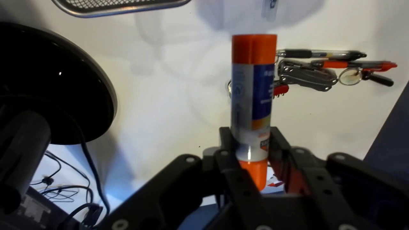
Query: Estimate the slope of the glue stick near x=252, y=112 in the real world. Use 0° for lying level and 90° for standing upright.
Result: 26°
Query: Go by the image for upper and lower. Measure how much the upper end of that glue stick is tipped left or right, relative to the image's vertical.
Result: Right by 1°
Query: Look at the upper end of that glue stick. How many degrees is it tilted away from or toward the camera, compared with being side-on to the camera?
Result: Toward by 21°
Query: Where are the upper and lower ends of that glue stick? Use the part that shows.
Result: x=254, y=34 and x=251, y=189
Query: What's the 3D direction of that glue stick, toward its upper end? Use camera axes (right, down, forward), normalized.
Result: (-0.05, -0.94, -0.32)
